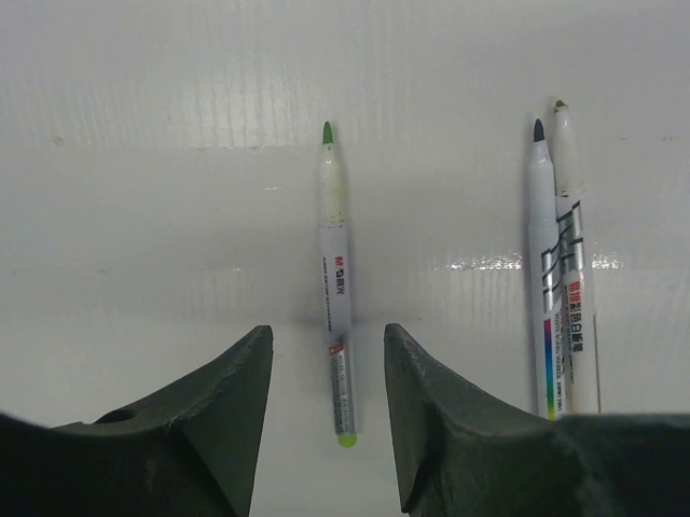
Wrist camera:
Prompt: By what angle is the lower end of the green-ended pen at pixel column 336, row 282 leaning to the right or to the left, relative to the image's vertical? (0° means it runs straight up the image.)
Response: right by 3°

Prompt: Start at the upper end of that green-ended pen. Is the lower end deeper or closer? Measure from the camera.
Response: deeper

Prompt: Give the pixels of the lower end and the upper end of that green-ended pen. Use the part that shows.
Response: column 345, row 446 and column 328, row 122

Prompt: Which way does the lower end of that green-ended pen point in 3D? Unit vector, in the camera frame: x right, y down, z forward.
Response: x=0.05, y=0.97, z=0.26

